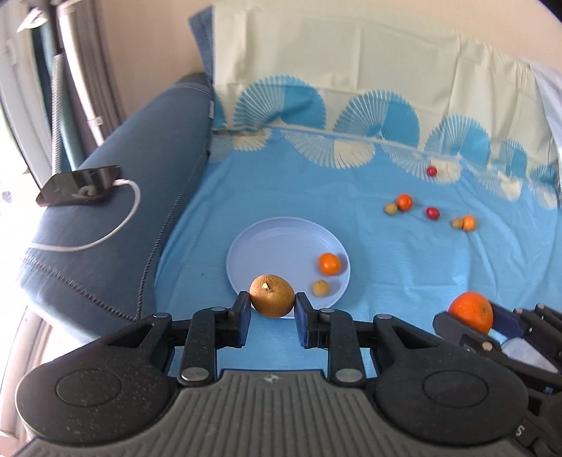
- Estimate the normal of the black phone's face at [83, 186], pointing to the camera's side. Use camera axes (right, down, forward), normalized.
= [0.07, -0.65, -0.76]
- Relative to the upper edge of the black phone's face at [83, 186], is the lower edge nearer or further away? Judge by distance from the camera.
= Nearer
